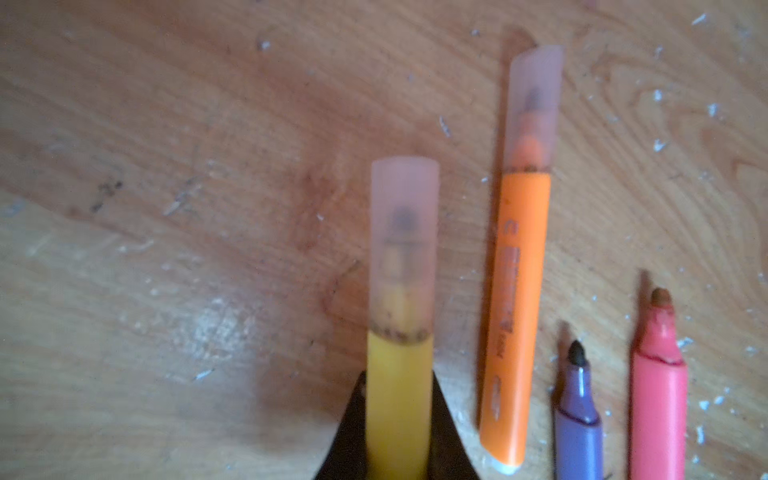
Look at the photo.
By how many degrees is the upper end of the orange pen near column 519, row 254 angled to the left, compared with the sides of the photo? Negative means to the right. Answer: -5
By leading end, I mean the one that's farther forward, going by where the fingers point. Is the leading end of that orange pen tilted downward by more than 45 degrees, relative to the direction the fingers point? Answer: No
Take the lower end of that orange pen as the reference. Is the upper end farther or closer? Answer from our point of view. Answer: Closer
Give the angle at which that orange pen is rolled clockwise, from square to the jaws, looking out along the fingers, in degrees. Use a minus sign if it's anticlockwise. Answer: 5
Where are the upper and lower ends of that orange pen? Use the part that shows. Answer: column 538, row 47 and column 498, row 470
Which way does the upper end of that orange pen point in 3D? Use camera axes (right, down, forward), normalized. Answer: [0.07, -0.99, -0.10]
